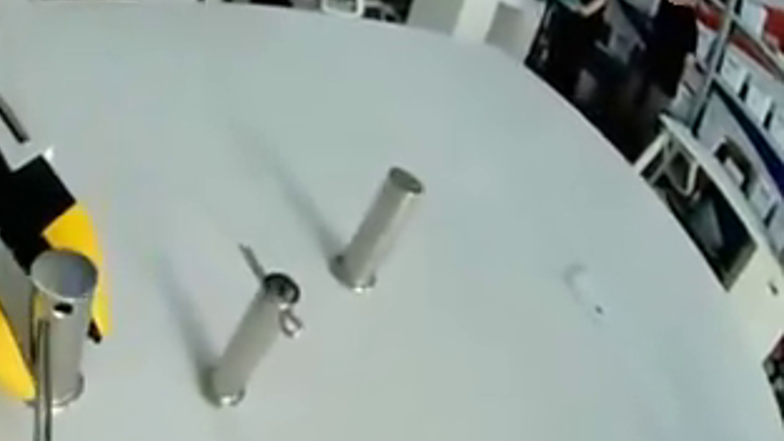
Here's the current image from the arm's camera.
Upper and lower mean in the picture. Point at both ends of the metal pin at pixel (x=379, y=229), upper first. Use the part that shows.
(x=409, y=173) and (x=347, y=285)

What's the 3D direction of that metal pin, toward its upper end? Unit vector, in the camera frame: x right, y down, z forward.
[0.45, -0.73, -0.51]

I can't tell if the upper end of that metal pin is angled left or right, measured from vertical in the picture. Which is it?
Right.

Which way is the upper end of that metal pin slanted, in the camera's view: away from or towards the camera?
Towards the camera.

